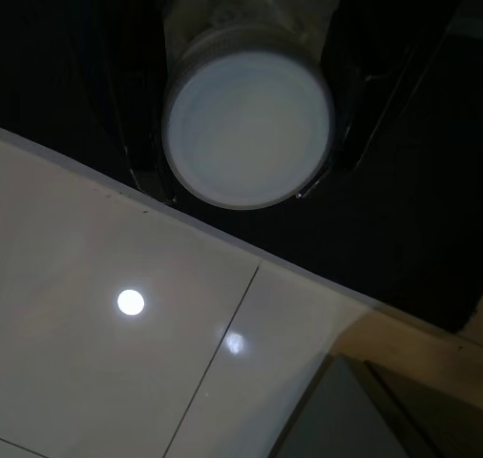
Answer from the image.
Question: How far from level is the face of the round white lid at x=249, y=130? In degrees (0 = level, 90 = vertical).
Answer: 22 degrees

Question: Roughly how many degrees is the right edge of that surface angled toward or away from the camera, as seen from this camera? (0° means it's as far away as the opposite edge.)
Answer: 7 degrees away

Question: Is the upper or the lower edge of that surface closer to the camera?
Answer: upper

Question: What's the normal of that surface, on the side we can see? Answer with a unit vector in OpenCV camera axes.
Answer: (0.09, 0.56, -0.82)

